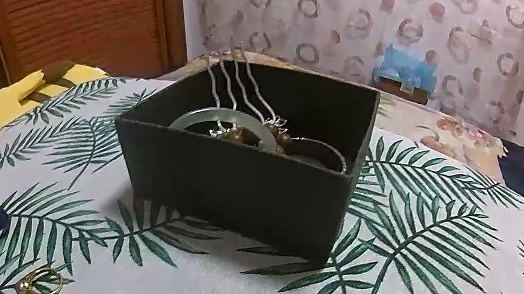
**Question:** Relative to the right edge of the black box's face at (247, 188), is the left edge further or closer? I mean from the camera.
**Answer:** Further.

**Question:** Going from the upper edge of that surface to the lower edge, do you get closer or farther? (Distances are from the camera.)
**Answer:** Farther.

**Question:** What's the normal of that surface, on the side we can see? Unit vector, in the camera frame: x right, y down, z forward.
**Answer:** [-0.40, 0.46, -0.79]

